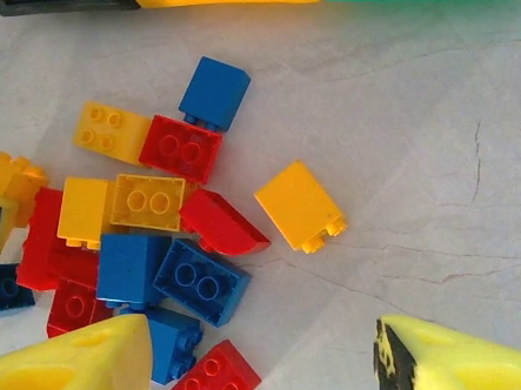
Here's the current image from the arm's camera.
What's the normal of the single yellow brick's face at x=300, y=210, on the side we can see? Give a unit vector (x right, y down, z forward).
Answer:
[-0.26, -0.11, -0.96]
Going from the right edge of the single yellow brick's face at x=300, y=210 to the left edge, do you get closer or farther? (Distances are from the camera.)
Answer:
farther
